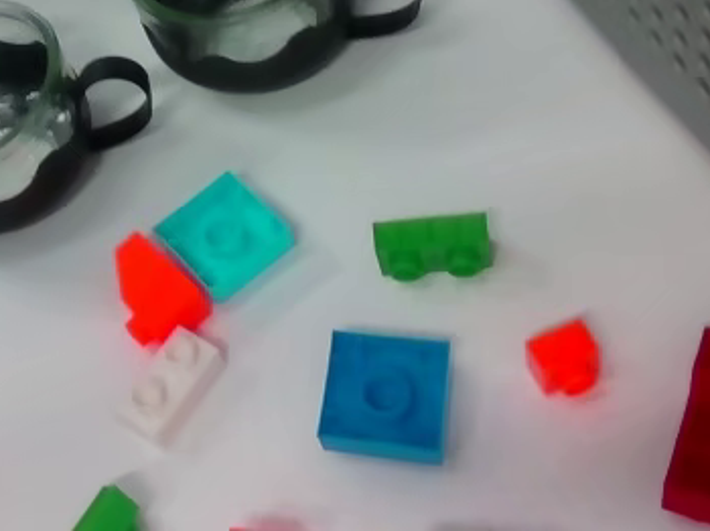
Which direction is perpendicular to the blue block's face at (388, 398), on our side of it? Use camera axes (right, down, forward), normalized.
x=-0.15, y=-0.51, z=-0.85
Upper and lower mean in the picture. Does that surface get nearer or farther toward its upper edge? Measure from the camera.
farther
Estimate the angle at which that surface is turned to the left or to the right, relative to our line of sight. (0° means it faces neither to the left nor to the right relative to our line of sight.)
8 deg to the left
